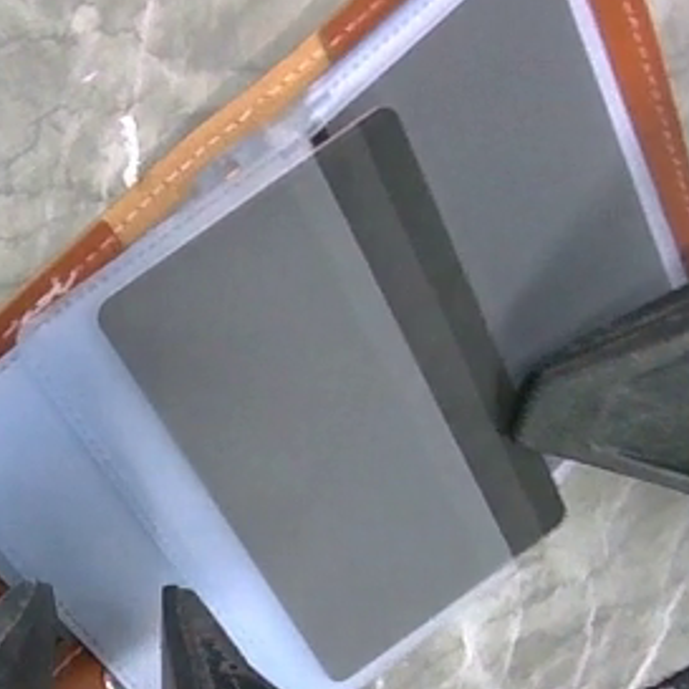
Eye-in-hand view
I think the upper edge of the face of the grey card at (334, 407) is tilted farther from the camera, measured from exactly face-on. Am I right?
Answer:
no
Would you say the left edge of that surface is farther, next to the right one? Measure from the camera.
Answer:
no
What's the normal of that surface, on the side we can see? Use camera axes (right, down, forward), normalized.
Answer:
[0.58, 0.15, -0.80]
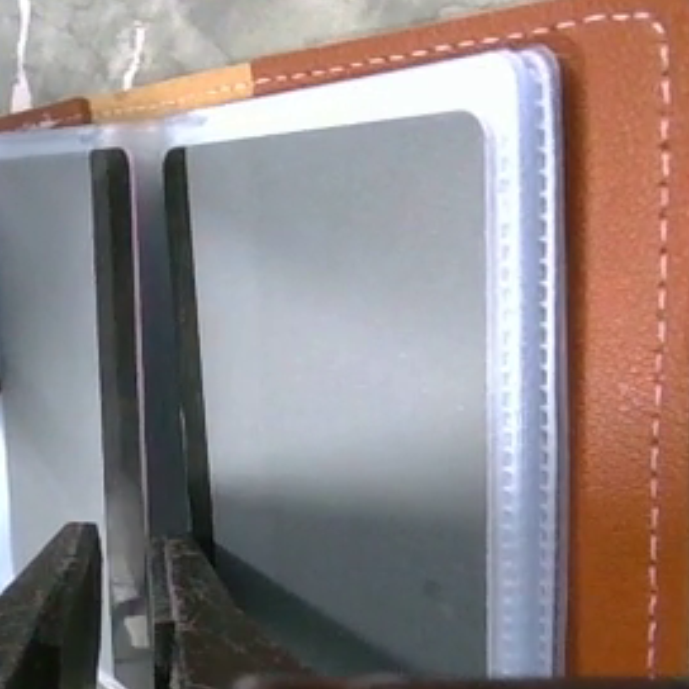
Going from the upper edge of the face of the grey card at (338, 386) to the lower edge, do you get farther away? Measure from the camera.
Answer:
yes
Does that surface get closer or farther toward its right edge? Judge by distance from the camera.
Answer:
closer
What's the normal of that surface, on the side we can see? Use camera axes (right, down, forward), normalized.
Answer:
[-0.68, 0.14, -0.72]
